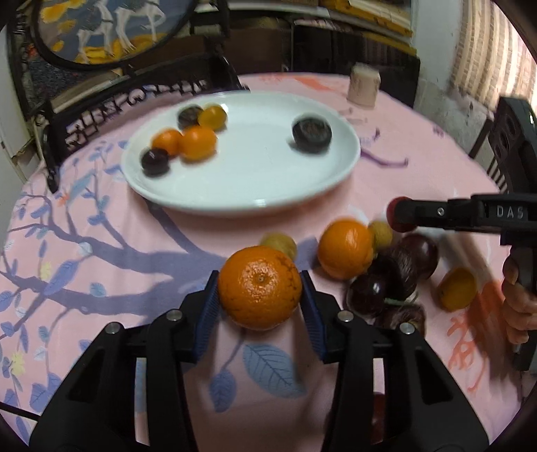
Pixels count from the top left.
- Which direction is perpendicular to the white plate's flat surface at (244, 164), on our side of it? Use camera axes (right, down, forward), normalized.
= x=0.03, y=-0.61, z=-0.79
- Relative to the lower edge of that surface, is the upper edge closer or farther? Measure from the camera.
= farther
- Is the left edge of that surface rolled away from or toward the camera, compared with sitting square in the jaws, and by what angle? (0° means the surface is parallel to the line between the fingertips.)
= 1 deg away
